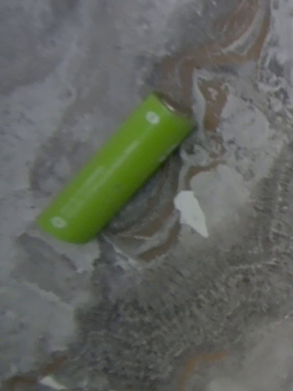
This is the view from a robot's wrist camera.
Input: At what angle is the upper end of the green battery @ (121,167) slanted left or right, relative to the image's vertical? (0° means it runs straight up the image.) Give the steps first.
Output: Ends: upper (174,101); lower (63,240)
Result: 39 deg right
